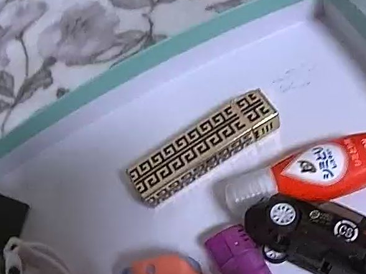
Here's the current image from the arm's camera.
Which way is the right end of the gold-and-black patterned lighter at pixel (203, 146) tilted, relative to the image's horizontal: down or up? up
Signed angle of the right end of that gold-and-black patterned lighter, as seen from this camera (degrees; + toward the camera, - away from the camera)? 0
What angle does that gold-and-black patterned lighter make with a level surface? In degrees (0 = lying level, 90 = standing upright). 2°
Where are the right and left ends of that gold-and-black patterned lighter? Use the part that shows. (271, 102) and (136, 192)
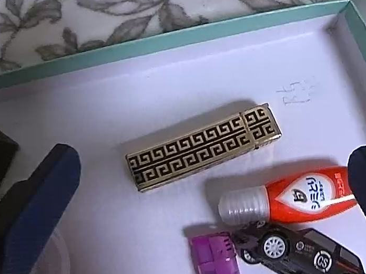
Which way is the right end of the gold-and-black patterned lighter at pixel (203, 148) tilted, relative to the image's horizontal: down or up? up
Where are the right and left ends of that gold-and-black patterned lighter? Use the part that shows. (274, 117) and (131, 177)
